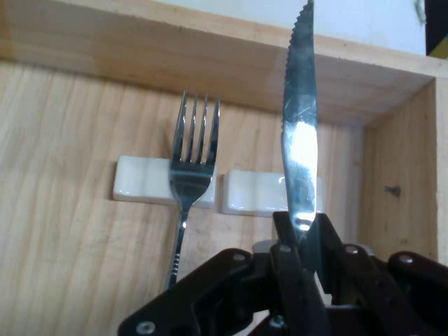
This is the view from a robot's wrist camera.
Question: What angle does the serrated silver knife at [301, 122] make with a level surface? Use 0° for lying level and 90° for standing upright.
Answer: 14 degrees

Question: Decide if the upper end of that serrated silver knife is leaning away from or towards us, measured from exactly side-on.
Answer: Away

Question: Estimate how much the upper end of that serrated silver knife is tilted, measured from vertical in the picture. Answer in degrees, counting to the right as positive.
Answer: 0

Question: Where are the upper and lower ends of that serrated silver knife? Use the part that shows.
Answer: [301, 0] and [300, 235]

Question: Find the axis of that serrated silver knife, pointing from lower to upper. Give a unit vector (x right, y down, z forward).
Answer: x=0.02, y=-1.00, z=0.08

